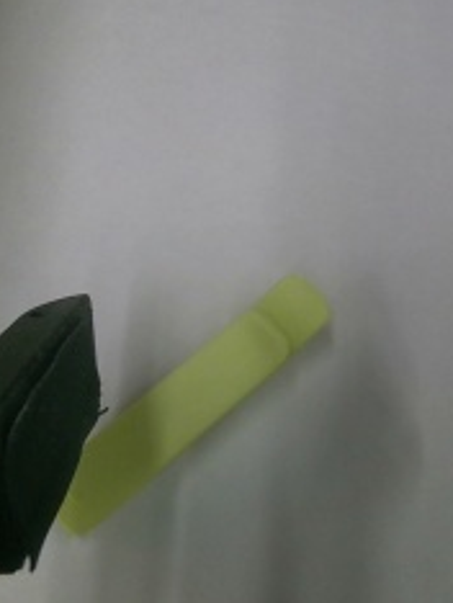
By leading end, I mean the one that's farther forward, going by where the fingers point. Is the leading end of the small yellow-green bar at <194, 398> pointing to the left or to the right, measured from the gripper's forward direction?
Right.
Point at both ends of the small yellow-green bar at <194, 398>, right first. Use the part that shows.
<319, 290> and <56, 516>
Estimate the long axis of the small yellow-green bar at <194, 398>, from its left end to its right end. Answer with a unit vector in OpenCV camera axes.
[0.76, -0.63, 0.14]
